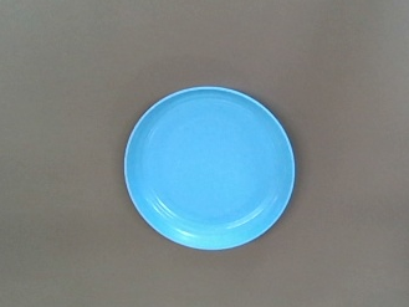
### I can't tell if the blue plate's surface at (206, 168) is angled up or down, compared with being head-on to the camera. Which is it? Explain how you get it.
Normal (right, down, forward): (-0.10, 0.25, -0.96)
Result: Down.

